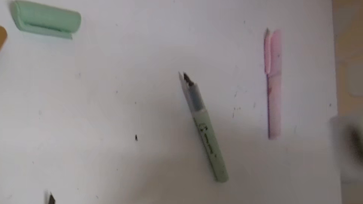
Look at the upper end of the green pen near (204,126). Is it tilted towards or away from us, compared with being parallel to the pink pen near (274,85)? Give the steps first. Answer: Ends: upper (183,70); lower (224,182)
Axis, lower to upper (right, down, forward): (-0.40, -0.91, -0.13)
Other ends: upper (272,27); lower (275,138)
Other axis, lower to upper: (-0.13, -0.94, 0.33)
Result: Towards
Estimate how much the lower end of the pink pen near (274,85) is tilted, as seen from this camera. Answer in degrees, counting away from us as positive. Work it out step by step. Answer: Ends: lower (275,138); upper (272,27)
Axis, upper to lower (right, down, forward): (0.13, 0.94, -0.33)
Result: -18
